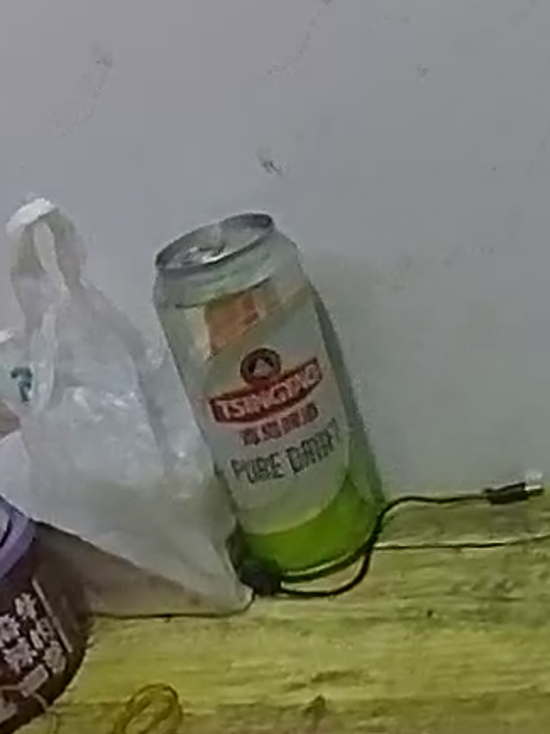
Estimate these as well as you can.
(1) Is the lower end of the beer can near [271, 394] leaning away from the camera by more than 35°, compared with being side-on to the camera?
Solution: no
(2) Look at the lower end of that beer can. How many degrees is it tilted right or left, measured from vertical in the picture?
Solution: right by 19°
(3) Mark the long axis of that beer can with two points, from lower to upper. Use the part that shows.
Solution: [331, 566] and [215, 221]
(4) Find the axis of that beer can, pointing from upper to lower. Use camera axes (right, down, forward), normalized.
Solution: [0.30, 0.88, 0.37]
